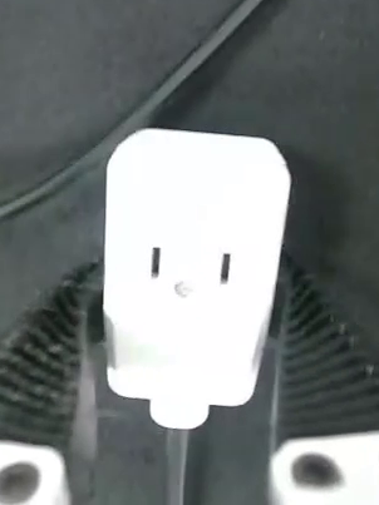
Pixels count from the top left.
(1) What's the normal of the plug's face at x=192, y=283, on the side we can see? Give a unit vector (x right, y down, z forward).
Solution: (-0.08, 0.43, -0.90)
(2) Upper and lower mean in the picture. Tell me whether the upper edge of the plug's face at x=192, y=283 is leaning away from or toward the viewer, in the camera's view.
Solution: toward
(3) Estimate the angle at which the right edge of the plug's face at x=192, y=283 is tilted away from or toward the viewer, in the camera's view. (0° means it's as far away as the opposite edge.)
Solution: 5° toward
